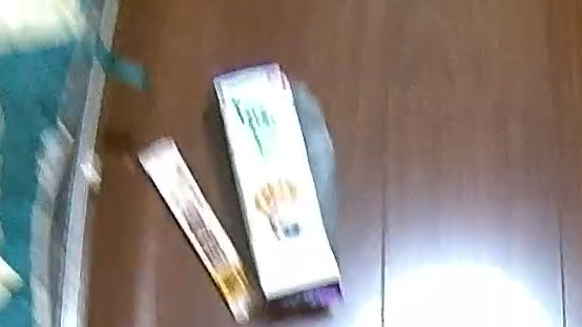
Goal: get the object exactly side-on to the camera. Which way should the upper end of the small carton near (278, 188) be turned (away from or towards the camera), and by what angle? turn it 20 degrees towards the camera
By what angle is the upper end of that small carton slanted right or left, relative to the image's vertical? 13 degrees left
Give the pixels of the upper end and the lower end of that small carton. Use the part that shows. (251, 67) and (307, 309)
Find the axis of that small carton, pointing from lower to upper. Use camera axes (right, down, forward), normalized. x=-0.23, y=-0.91, z=0.36
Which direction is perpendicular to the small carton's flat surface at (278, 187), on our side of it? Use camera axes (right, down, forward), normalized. x=-0.01, y=-0.37, z=-0.93
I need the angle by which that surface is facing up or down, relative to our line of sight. 20 degrees up
